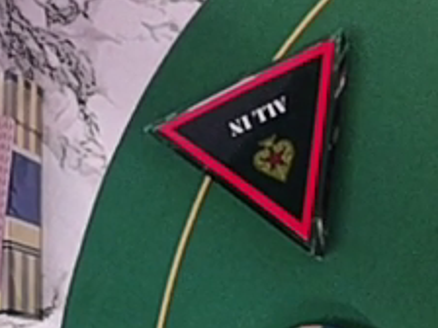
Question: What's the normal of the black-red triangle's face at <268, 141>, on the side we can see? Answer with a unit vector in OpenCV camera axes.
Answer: [-0.37, -0.29, -0.88]

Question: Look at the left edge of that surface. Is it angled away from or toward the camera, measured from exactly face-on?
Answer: away

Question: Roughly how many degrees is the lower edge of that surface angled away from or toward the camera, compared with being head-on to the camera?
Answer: toward by 20 degrees

